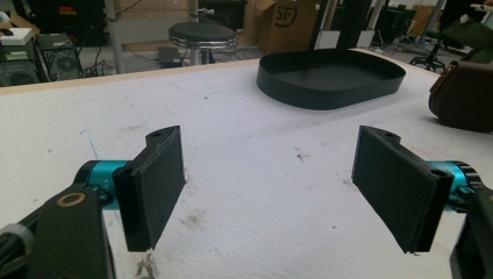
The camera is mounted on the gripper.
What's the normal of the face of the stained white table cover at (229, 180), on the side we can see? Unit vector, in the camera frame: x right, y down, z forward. (0.11, -0.81, -0.57)
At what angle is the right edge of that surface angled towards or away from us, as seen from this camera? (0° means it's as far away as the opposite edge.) 6 degrees away
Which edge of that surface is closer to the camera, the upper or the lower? lower
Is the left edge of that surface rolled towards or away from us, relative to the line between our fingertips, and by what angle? 6 degrees towards
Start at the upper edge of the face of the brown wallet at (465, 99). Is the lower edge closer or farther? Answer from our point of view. farther
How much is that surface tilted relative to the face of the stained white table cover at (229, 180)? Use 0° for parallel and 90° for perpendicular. 90 degrees
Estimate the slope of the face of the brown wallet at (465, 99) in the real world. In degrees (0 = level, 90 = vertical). 90 degrees
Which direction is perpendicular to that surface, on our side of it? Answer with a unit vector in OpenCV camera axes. (-0.27, 0.53, -0.81)
